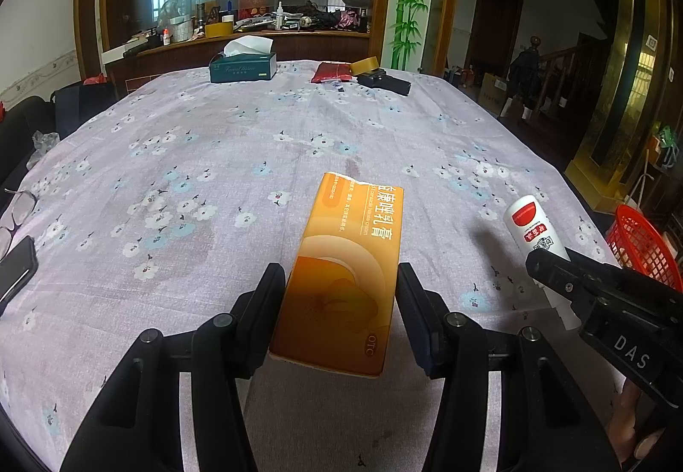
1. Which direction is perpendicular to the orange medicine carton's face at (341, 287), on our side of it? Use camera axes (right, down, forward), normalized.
x=0.06, y=-0.55, z=-0.83
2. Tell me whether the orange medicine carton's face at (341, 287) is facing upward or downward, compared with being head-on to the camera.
upward
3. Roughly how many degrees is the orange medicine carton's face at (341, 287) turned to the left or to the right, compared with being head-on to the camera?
to the right by 4°
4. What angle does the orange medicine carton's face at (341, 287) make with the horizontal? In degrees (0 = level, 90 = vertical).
8°
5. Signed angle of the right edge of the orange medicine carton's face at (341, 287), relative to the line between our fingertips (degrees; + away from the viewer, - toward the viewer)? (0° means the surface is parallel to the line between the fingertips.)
3
